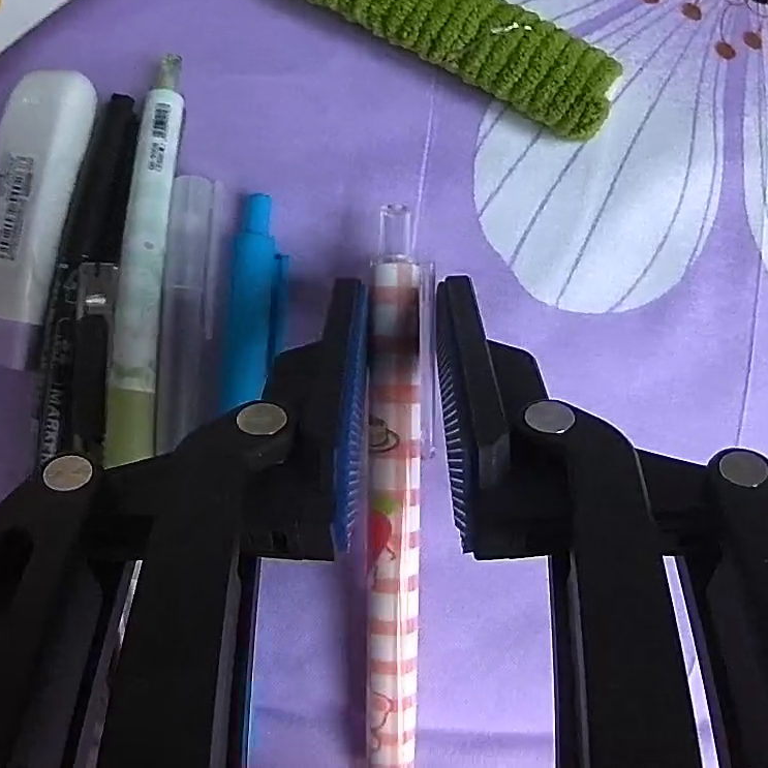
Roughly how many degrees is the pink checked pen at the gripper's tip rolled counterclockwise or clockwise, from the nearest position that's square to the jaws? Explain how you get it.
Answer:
Ends: upper (394, 208); lower (392, 767)
Axis, lower to upper (right, down, forward): [0.01, -1.00, -0.06]
Fingers: [0.02, -0.61, 0.79]
Result: 0 deg
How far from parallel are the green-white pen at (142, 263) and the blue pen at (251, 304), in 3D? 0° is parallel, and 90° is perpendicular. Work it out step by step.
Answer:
Ends: lower (127, 469); upper (175, 57)
Axis, upper to lower (right, down, forward): [-0.01, 1.00, -0.05]
Other ends: upper (260, 192); lower (245, 415)
Other axis, lower to upper: [0.01, -1.00, 0.09]
Result: 2 deg
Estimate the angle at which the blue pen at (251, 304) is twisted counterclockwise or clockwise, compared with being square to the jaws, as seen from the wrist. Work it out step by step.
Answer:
Ends: upper (260, 192); lower (245, 415)
Axis, lower to upper (right, down, forward): [0.01, -1.00, 0.09]
Fingers: [0.02, -0.61, 0.79]
Result: 0 deg
